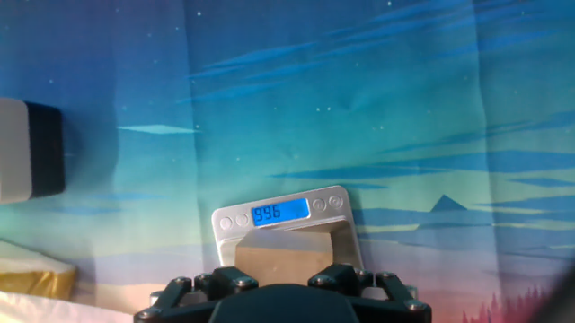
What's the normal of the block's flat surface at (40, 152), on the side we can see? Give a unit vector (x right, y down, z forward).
(1.00, -0.05, -0.07)
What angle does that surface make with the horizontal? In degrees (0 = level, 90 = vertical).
89 deg
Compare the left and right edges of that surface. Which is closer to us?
the left edge
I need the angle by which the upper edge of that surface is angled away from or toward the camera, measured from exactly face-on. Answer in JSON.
{"direction": "away", "degrees": 6}
